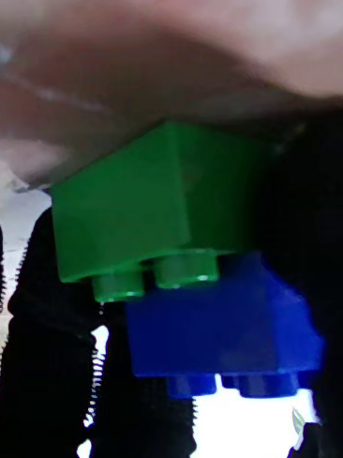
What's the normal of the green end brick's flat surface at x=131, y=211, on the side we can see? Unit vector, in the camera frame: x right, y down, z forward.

x=-0.63, y=-0.04, z=-0.78

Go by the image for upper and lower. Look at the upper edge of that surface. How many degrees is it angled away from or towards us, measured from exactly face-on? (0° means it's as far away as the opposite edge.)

4 deg away

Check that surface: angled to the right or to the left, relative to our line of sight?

Left

